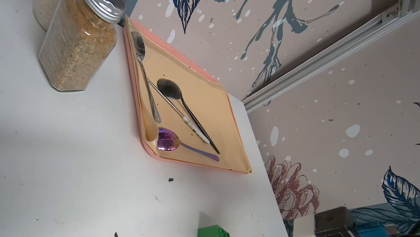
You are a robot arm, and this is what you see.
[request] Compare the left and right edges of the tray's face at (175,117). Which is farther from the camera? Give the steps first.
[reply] Normal (right, down, forward): [0.79, -0.46, -0.40]
Result: Right.
